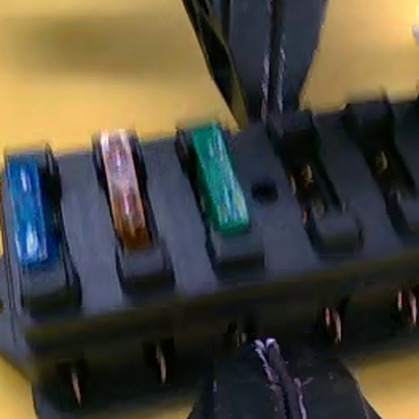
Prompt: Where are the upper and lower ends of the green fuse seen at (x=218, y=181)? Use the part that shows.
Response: (x=204, y=126) and (x=232, y=235)

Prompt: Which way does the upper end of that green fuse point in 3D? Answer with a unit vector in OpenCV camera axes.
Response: [-0.20, -0.79, 0.59]

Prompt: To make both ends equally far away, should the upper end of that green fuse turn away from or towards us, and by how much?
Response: turn it towards us by 38°

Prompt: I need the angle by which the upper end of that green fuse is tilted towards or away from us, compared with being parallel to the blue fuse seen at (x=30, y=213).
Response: 0°

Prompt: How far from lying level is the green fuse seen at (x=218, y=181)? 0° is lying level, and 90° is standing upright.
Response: 3°

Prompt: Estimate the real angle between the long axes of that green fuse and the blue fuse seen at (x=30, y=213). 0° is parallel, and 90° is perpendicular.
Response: 6°

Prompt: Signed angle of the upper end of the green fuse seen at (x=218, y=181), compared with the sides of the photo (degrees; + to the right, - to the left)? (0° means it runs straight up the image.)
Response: -15

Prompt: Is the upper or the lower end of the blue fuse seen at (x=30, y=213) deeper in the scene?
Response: the upper end

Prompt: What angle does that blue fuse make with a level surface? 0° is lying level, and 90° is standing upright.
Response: 4°

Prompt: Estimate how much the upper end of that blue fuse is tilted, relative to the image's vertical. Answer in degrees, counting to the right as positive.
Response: -12

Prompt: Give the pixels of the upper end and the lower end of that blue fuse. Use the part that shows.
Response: (x=18, y=157) and (x=41, y=267)

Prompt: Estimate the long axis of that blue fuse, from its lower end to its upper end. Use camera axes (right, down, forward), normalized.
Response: [-0.30, -0.76, 0.58]

